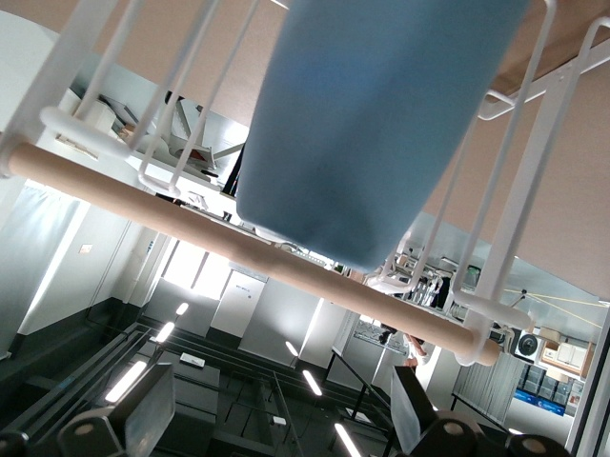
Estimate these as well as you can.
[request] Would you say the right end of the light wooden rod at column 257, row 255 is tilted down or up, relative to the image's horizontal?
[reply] Down
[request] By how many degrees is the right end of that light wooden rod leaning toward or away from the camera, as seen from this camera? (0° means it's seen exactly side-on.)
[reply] Away by 6 degrees
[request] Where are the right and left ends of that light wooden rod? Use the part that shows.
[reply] column 475, row 344 and column 9, row 153
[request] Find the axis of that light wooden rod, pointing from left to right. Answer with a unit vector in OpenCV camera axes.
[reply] x=0.90, y=0.39, z=0.17
